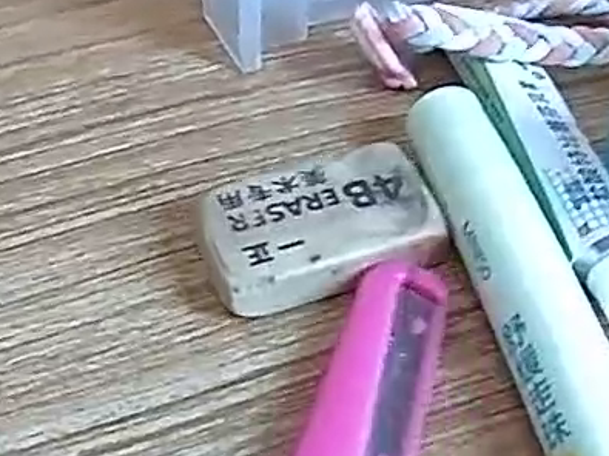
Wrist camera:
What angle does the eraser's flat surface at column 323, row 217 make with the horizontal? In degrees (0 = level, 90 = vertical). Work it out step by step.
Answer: Normal (right, down, forward): [-0.02, -0.62, -0.78]
Up: [0.02, -0.68, -0.74]
Result: 5°
